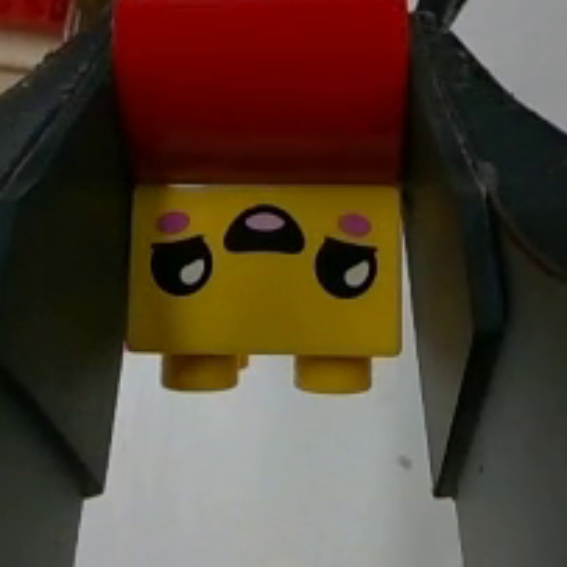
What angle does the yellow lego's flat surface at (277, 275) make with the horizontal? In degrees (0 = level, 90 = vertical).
19°
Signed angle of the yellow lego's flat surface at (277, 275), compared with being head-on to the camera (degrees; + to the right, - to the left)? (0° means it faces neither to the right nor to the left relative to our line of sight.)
-5
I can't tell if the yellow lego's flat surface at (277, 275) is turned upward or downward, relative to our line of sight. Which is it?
downward
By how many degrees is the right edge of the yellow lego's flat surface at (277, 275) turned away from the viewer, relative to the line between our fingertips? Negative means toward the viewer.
-3
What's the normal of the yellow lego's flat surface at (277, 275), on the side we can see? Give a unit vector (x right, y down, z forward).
(-0.08, 0.21, -0.97)
